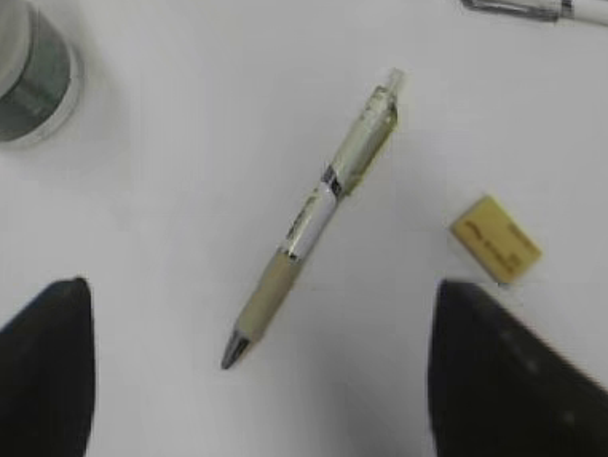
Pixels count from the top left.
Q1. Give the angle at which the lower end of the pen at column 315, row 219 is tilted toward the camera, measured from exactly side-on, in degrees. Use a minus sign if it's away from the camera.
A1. 6

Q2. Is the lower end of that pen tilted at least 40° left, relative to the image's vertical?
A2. nope

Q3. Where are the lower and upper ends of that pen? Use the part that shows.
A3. column 223, row 368 and column 405, row 74

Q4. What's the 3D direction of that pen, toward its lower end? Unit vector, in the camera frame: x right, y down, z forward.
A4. x=-0.53, y=0.85, z=-0.07

